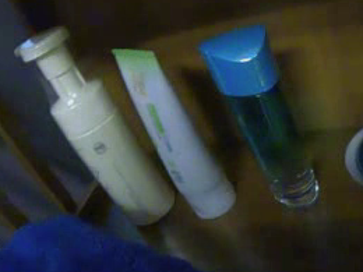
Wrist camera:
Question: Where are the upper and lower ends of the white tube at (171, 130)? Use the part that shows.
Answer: (126, 44) and (222, 214)

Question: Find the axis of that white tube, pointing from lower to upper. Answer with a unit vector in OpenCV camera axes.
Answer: [-0.43, -0.82, -0.37]

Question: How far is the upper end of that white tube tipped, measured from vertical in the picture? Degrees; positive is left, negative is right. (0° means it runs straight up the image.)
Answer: 29

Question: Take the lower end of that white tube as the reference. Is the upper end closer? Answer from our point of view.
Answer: Yes.

